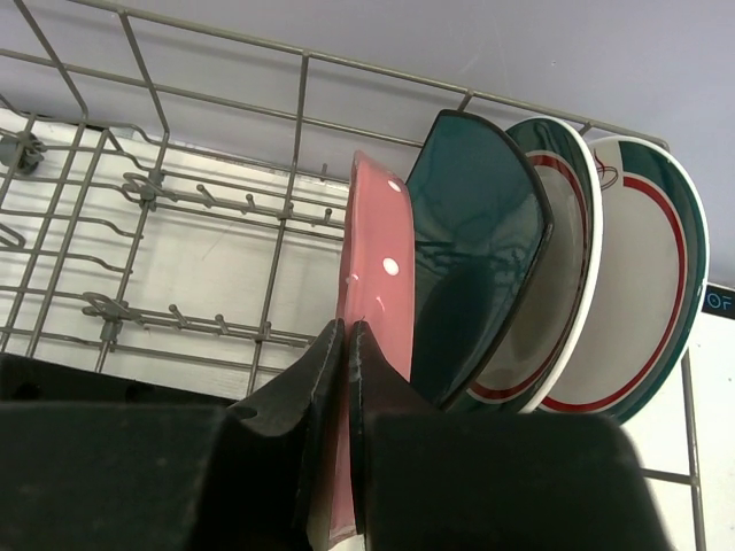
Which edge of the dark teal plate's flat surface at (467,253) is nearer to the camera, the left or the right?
right
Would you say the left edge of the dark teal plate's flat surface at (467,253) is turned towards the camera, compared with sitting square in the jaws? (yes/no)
no
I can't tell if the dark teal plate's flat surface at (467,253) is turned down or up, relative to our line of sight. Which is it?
up
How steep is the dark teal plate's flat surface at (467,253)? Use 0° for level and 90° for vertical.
78 degrees
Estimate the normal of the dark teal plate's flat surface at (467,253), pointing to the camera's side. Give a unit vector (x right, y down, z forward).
[-0.92, -0.20, -0.34]
